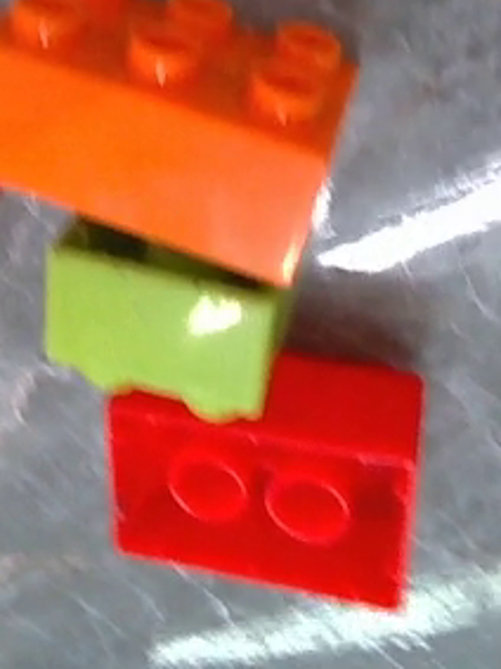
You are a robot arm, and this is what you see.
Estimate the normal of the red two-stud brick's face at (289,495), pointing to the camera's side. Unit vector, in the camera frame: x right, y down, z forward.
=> [-0.23, 0.51, -0.83]
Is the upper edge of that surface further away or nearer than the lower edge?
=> nearer
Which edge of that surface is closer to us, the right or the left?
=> the right edge
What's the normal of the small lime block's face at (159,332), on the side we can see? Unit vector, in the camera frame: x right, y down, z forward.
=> [-0.23, 0.60, -0.77]
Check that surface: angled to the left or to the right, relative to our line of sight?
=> left
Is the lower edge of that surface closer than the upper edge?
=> no
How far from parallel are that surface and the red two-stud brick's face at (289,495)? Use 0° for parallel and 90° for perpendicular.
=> 6 degrees
